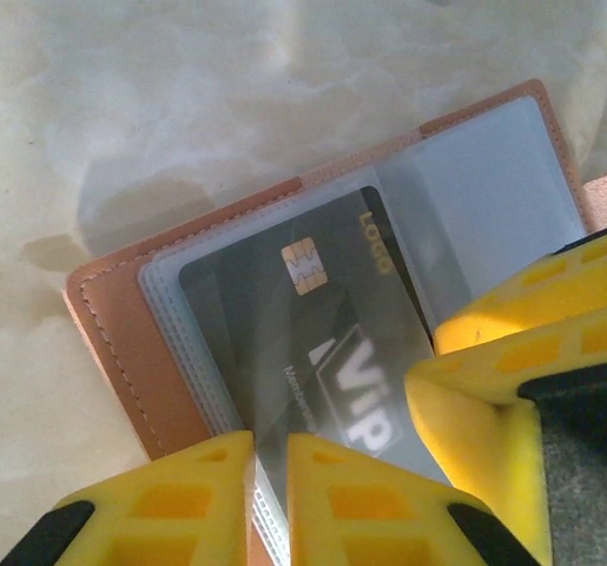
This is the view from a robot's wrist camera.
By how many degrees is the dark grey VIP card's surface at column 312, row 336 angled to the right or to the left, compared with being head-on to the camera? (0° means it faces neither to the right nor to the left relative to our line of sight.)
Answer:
29 degrees right.
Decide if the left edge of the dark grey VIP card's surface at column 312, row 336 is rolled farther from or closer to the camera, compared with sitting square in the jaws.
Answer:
Closer.
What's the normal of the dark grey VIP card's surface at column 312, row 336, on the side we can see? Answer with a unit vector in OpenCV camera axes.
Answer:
(0.47, -0.09, -0.88)
